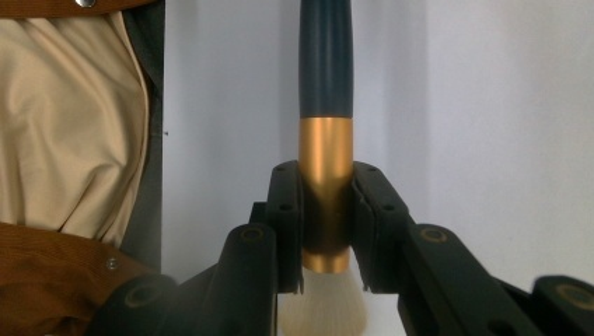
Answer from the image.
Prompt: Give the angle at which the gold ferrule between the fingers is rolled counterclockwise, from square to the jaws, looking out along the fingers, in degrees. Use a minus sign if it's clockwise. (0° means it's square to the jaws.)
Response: -1

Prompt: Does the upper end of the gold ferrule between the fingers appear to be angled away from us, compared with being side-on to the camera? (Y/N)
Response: N

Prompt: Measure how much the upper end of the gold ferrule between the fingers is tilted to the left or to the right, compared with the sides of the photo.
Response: 2° right

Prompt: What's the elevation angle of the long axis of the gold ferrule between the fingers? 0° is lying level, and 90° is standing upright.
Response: 3°

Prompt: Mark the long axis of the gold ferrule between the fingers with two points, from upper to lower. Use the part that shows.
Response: 329,117 and 323,272

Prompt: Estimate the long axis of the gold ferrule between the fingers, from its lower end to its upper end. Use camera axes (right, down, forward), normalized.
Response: [0.03, -1.00, -0.09]

